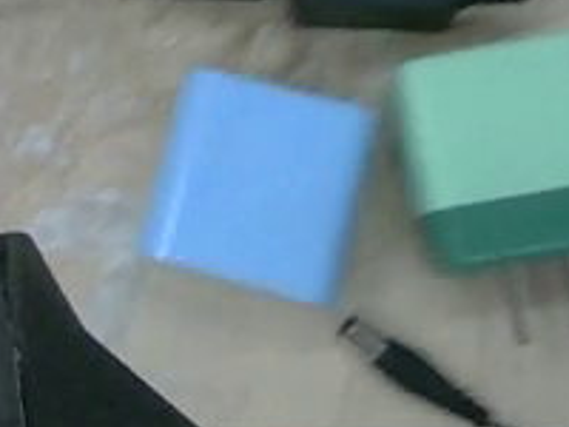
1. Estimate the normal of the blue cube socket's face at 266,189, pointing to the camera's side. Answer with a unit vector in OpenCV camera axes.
[0.06, -0.10, -0.99]
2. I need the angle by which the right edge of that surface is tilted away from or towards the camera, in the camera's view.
Away from the camera by 3°.
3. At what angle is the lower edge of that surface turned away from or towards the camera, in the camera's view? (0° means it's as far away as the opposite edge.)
Towards the camera by 7°.
